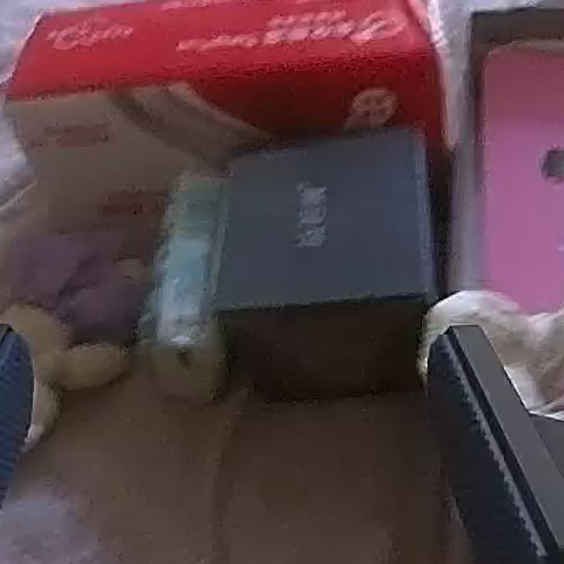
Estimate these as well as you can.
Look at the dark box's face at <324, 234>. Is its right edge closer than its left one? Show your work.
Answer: Normal (right, down, forward): [-0.24, -0.53, -0.81]
Result: yes
